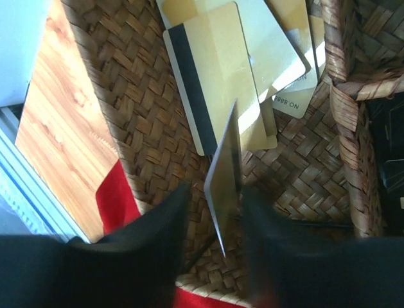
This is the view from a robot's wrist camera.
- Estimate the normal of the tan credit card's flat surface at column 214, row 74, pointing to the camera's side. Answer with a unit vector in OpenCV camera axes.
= (-0.48, 0.35, -0.81)
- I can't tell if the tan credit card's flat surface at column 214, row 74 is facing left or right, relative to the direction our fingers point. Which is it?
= left
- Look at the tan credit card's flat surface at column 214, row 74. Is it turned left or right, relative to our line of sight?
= left
